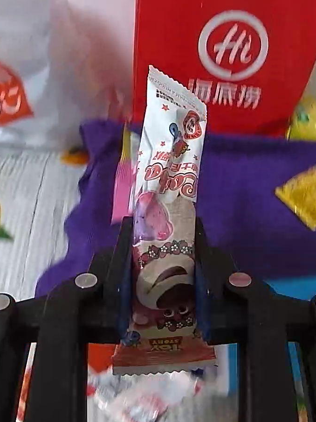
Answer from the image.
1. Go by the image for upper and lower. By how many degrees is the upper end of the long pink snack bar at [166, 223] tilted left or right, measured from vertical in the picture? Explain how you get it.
Ends: upper [171, 67]; lower [159, 377]
Result: 2° right
